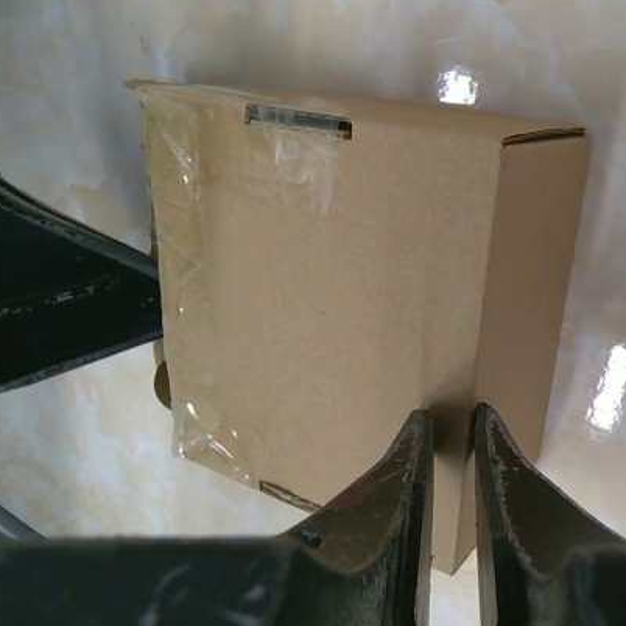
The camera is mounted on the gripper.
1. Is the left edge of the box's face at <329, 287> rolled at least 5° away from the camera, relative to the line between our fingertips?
yes
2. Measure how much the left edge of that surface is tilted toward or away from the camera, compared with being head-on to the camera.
39° away
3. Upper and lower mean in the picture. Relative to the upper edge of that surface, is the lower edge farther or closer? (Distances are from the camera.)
farther
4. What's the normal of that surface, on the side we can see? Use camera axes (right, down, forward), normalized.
(-0.63, 0.29, -0.72)
